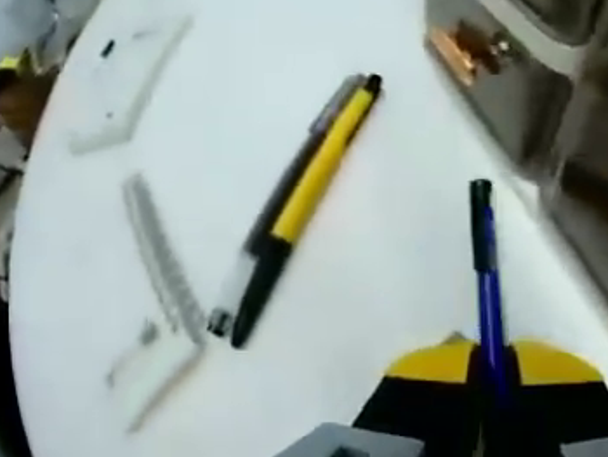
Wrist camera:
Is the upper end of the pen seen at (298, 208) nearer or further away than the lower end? further away
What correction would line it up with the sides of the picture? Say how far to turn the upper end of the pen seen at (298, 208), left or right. turn it left by 29°
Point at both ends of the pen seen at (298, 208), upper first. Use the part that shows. (381, 78) and (234, 345)
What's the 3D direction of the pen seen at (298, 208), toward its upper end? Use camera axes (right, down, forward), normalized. [0.48, -0.86, 0.19]
